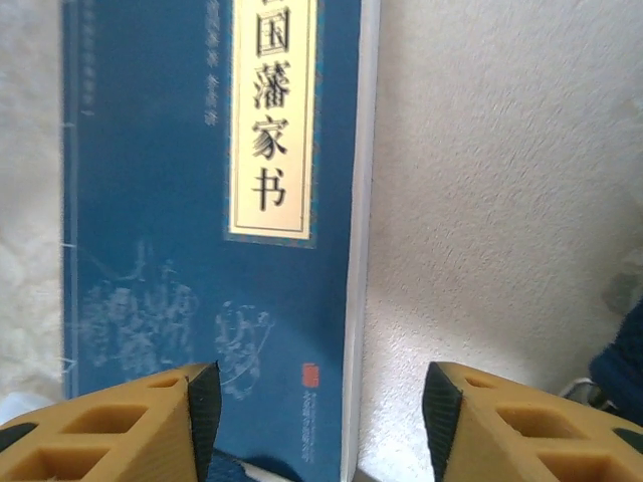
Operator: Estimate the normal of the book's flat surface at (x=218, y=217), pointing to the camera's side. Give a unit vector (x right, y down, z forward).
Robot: [-0.40, 0.07, -0.91]
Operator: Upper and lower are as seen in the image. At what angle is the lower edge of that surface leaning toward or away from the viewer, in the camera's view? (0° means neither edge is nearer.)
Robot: 2° away from the viewer
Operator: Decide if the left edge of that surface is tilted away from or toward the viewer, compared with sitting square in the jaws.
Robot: away from the viewer
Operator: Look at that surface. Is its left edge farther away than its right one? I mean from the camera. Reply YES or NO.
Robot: YES
